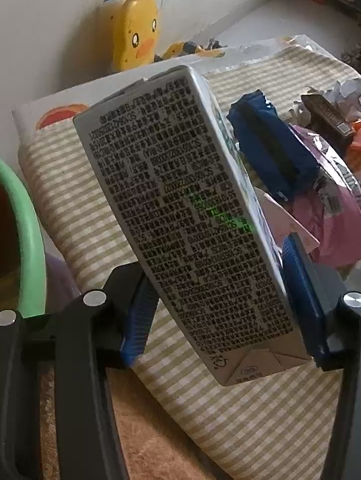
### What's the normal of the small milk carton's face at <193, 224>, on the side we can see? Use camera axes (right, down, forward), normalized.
[-0.16, 0.41, -0.90]

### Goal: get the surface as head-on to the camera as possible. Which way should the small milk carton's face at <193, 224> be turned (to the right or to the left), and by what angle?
turn it right by 8°

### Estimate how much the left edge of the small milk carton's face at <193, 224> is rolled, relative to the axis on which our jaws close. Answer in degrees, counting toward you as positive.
-2

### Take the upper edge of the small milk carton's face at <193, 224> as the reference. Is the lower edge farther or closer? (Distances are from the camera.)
farther

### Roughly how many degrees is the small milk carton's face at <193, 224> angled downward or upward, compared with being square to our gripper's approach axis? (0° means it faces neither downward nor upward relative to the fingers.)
up by 5°

